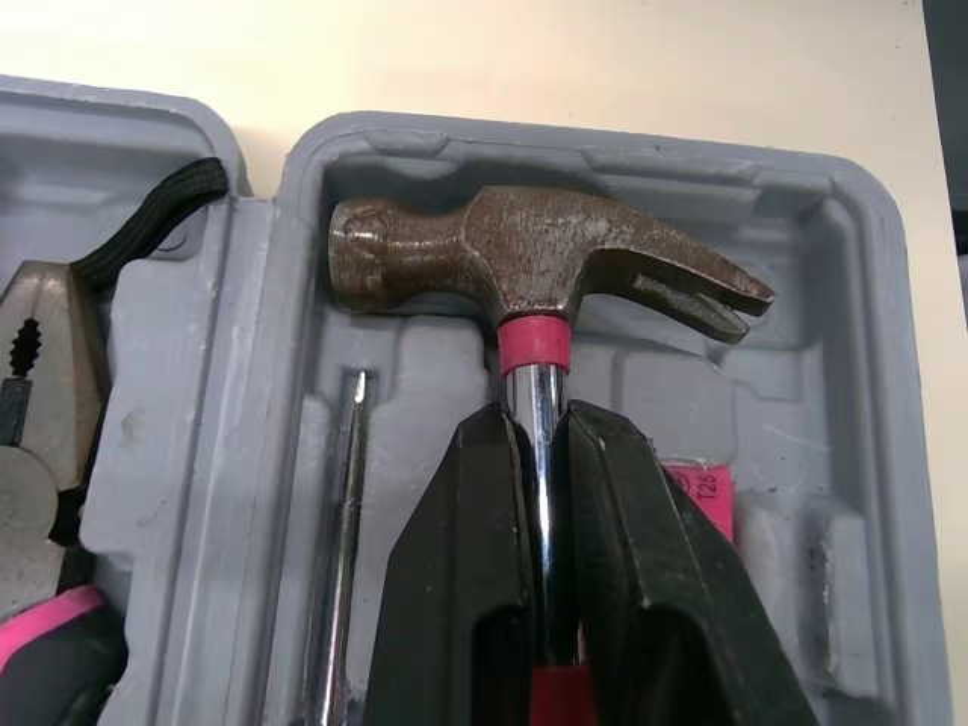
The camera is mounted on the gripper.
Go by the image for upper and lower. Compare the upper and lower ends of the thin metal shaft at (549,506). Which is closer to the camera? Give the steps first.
Ends: upper (534,365); lower (565,664)
Axis, lower to upper (right, down, forward): [-0.06, -0.89, 0.46]
Result: Lower.
